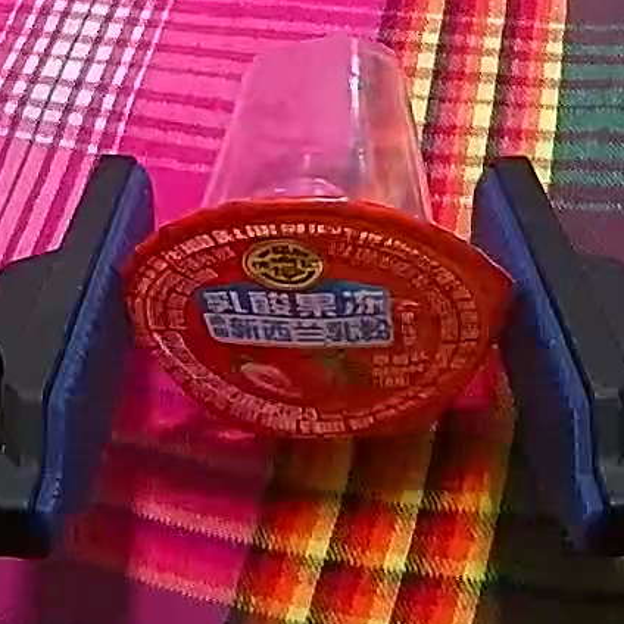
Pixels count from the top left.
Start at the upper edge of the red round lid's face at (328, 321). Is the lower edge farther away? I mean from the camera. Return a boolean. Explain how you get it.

Normal (right, down, forward): [-0.09, 0.67, -0.73]
Result: true

